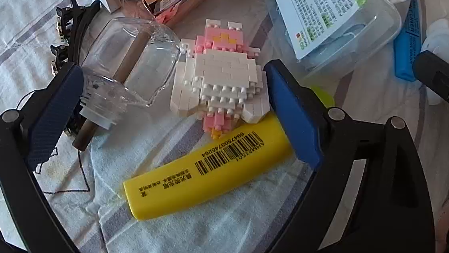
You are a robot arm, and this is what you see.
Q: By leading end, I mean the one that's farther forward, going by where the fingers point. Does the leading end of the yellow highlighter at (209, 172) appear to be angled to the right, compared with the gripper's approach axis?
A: Yes
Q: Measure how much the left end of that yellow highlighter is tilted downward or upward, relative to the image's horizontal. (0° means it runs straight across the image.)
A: 26 degrees down
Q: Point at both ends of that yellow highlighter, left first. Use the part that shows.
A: (127, 203) and (284, 128)
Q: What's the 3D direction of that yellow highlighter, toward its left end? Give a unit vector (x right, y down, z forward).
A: (-0.87, 0.48, -0.13)
